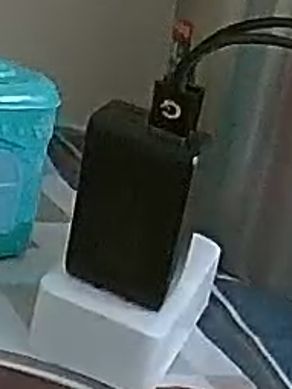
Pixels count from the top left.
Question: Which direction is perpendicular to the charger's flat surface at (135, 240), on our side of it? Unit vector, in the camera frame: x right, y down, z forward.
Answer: (-0.22, 0.31, -0.93)

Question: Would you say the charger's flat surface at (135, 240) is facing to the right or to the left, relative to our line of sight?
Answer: left

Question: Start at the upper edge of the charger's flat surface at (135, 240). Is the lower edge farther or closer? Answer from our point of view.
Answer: farther

